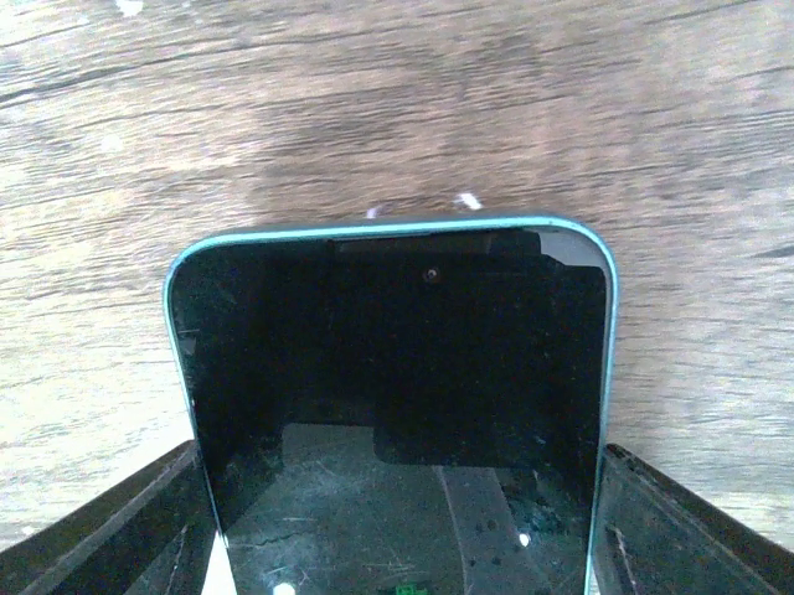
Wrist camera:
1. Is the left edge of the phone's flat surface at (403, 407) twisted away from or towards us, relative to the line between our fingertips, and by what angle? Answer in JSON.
{"direction": "away", "degrees": 3}
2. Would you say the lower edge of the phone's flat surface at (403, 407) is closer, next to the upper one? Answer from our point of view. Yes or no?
no
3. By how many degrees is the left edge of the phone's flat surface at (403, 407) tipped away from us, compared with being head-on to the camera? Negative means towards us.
4
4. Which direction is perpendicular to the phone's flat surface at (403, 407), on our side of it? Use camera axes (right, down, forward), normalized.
[-0.06, 0.31, -0.95]
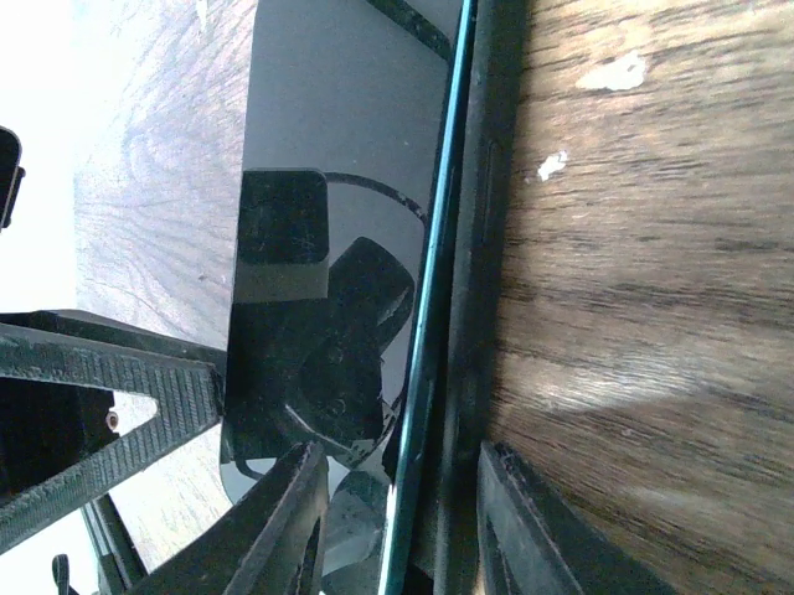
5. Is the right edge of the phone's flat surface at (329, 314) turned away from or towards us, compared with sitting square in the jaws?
towards
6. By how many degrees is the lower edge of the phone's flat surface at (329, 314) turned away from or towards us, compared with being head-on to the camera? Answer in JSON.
{"direction": "away", "degrees": 4}
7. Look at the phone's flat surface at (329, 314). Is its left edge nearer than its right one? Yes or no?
no
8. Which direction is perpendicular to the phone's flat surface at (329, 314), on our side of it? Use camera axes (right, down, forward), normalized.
[-0.46, 0.03, -0.89]
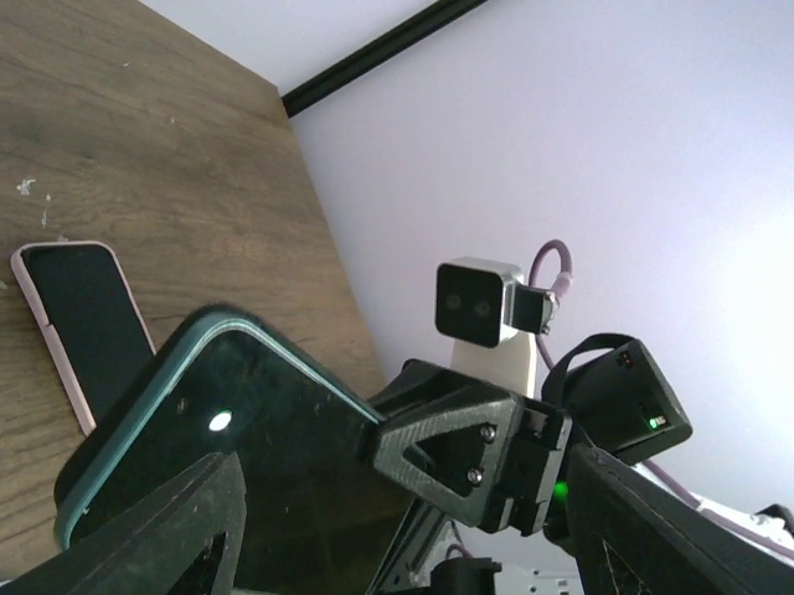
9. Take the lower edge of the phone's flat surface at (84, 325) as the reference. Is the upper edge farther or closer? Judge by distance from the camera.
farther
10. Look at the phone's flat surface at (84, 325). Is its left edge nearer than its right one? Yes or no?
yes
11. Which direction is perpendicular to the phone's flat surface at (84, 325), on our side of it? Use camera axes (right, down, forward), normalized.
[0.87, -0.35, -0.35]
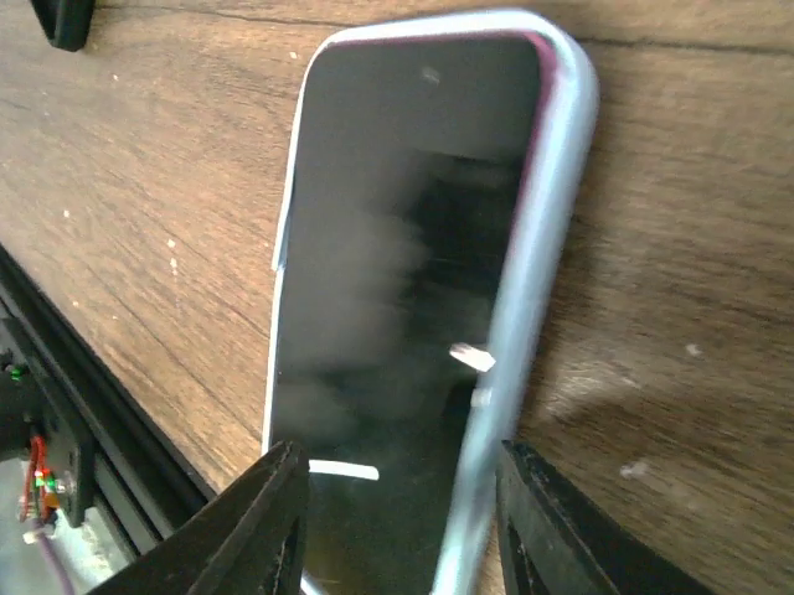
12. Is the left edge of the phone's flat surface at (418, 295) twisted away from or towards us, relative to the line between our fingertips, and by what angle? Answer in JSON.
{"direction": "away", "degrees": 41}
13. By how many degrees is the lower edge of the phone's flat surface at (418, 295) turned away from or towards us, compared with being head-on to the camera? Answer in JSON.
{"direction": "away", "degrees": 5}
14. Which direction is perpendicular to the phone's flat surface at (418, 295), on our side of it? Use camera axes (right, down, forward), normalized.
[-0.66, 0.07, -0.75]
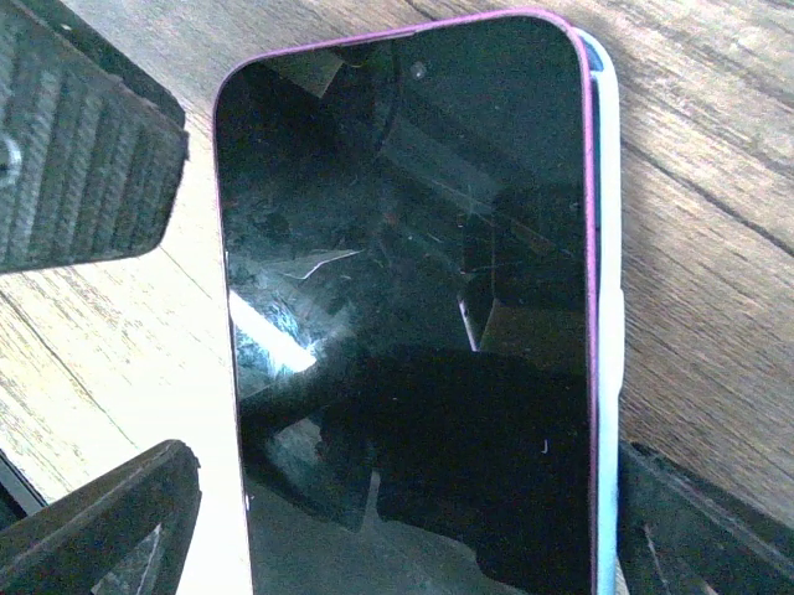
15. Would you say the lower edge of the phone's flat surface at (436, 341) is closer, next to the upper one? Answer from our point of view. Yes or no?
no
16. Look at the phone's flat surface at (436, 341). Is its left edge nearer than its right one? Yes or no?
no
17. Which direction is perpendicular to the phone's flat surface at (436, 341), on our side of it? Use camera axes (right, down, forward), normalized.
[-0.35, 0.08, -0.93]
